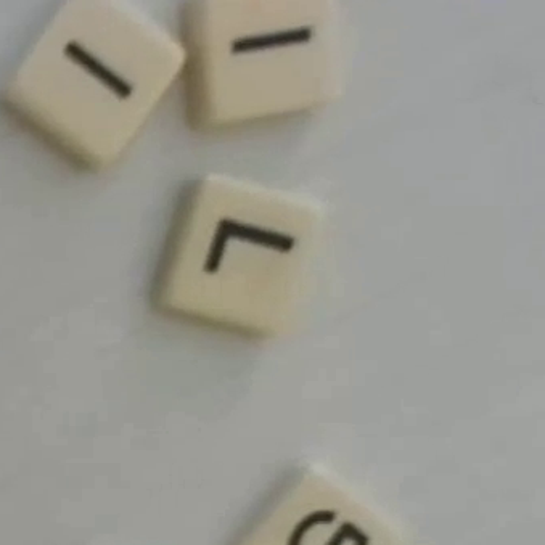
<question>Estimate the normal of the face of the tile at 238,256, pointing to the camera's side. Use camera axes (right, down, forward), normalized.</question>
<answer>x=0.50, y=-0.04, z=-0.87</answer>
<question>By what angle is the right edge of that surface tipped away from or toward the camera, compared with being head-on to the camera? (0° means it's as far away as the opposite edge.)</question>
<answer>away by 29 deg</answer>
